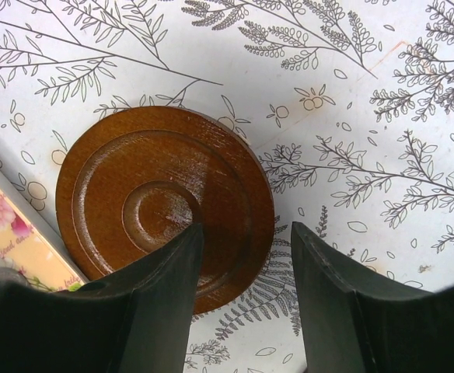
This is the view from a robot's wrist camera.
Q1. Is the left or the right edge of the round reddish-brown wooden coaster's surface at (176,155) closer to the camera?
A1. The right edge

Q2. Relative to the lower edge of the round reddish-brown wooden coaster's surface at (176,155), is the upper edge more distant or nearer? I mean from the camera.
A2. Nearer

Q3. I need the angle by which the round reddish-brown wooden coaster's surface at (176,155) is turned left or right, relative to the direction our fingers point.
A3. 4° left

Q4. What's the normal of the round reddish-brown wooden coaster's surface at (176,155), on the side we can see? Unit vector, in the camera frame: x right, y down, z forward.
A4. (-0.14, 0.28, -0.95)

